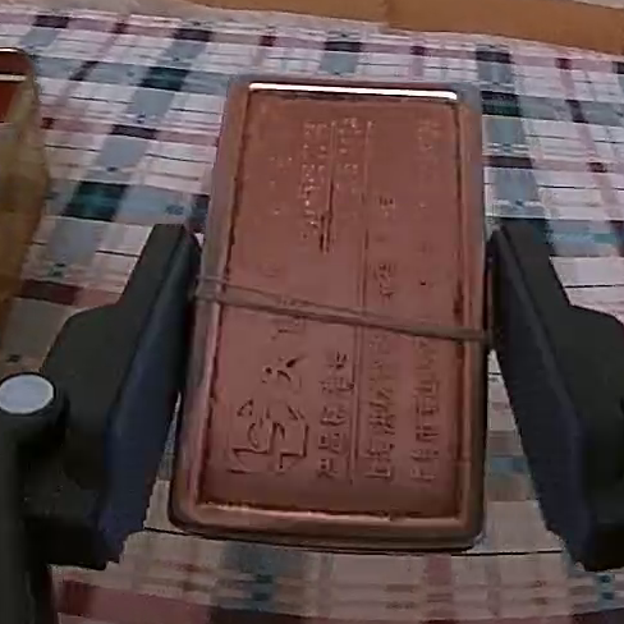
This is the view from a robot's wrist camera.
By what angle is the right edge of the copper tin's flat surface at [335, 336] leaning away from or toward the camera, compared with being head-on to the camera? 2° away
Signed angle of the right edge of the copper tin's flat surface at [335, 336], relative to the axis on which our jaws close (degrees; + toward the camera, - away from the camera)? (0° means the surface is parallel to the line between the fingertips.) -2
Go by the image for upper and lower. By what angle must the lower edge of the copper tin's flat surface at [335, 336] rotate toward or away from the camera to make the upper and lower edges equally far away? turn it 19° away from the camera
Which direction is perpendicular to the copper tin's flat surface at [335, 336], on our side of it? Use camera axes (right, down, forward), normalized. x=0.01, y=-0.35, z=-0.94
